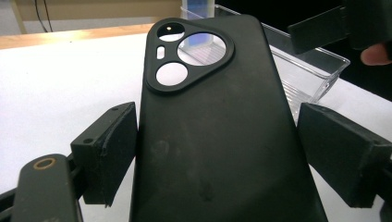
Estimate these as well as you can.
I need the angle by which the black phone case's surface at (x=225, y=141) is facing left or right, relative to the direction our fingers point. Left by 6°
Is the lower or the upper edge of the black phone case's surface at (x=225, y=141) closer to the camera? Lower
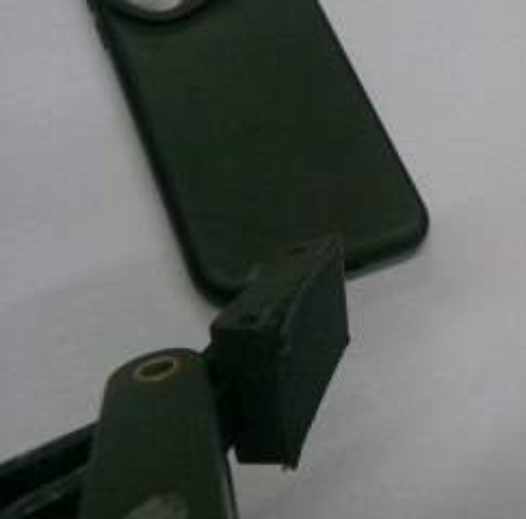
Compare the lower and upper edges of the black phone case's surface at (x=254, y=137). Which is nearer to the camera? Lower
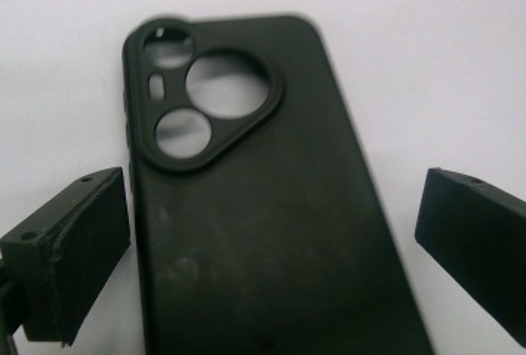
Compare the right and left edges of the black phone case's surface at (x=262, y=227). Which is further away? Right
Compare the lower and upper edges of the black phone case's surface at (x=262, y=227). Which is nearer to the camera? Lower
